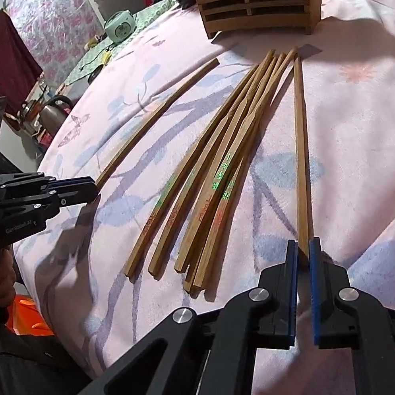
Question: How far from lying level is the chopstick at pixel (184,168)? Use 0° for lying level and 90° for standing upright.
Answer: 1 degree

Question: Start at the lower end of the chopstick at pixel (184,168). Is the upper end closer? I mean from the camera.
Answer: No

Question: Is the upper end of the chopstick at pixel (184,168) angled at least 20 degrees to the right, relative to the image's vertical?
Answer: Yes

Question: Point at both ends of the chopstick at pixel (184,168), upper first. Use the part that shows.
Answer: (258,69) and (127,276)

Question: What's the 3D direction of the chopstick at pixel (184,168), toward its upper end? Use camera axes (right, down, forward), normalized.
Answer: [0.50, -0.85, 0.18]

